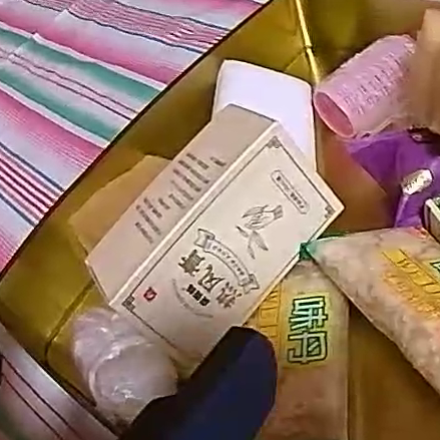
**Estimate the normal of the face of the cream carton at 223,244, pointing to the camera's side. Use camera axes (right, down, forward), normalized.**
[0.34, 0.26, -0.90]

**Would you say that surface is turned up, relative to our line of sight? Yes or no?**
No.

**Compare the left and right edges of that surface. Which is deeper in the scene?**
Right.

